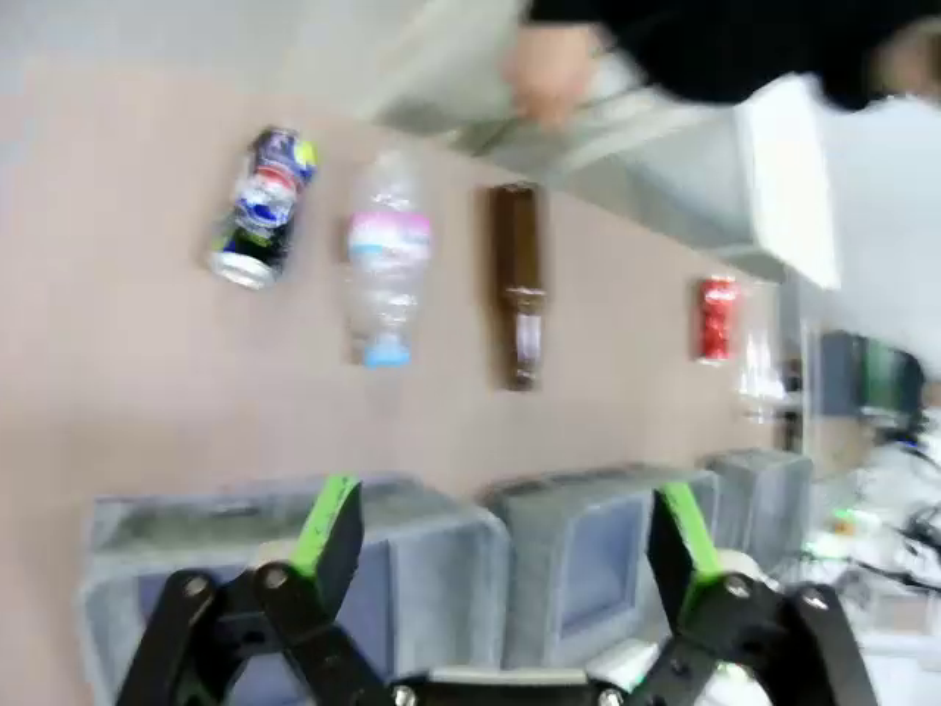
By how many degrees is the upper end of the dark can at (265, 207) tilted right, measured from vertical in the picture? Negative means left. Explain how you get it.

Ends: upper (292, 130); lower (241, 285)
Result: 18

